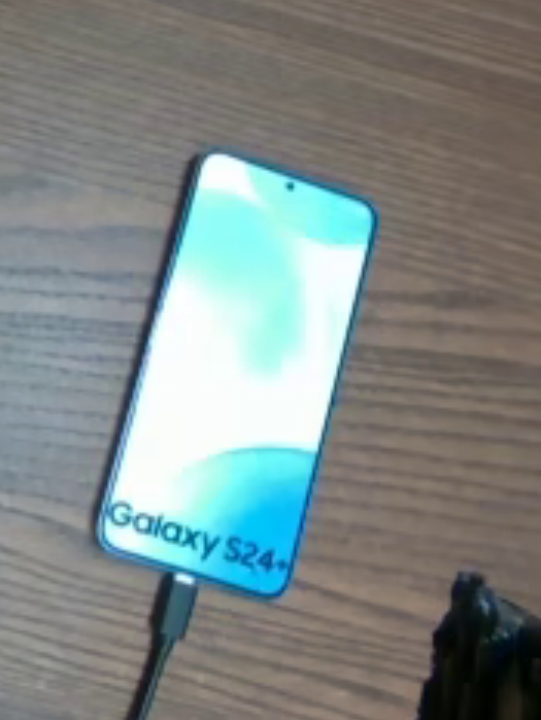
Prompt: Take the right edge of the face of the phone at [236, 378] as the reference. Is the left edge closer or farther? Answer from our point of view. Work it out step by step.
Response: Normal (right, down, forward): x=0.44, y=-0.07, z=-0.90
Result: Closer.

